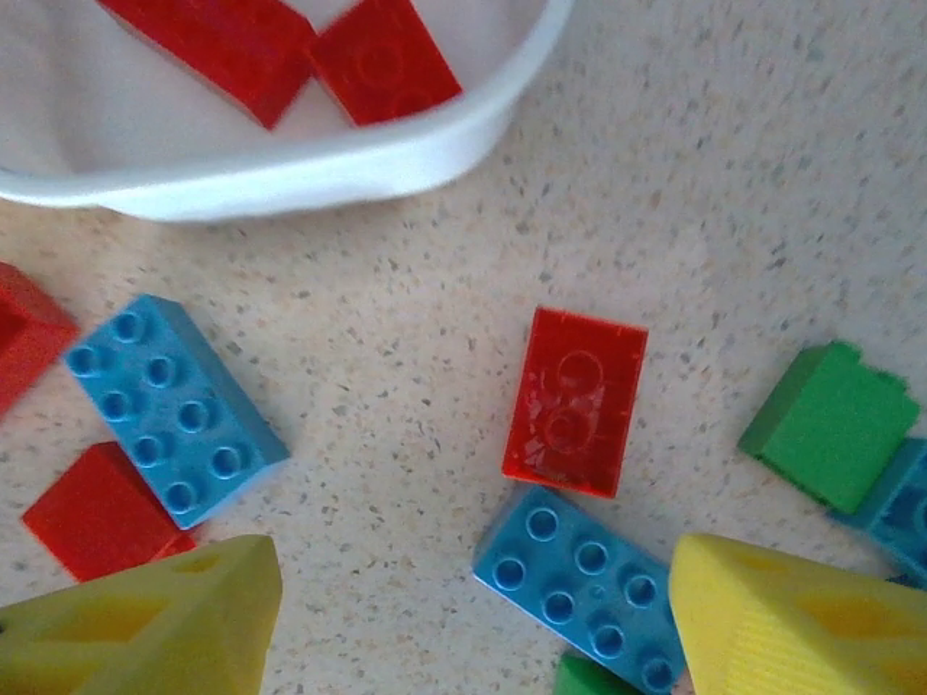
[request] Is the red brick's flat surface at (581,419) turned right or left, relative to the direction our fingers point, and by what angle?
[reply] 4° left
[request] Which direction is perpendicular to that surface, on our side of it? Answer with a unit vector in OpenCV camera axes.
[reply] [-0.08, -0.09, -0.99]
